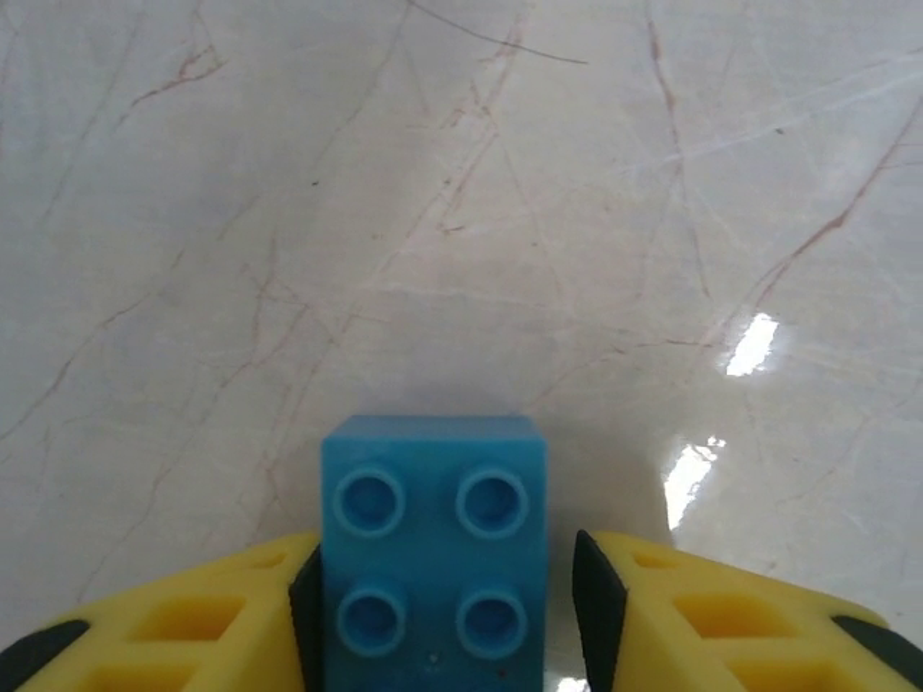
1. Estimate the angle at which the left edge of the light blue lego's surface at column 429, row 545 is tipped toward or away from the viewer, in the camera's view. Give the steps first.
Normal (right, down, forward): [-0.03, 0.02, -1.00]
Result: 5 degrees away
